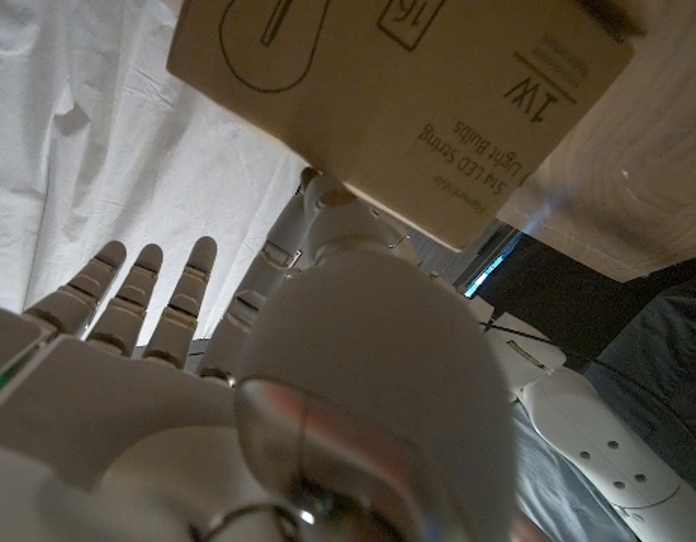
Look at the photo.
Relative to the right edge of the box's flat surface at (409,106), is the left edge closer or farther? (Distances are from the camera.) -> Closer.
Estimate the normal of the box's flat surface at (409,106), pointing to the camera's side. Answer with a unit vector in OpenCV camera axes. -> (0.36, 0.47, -0.81)
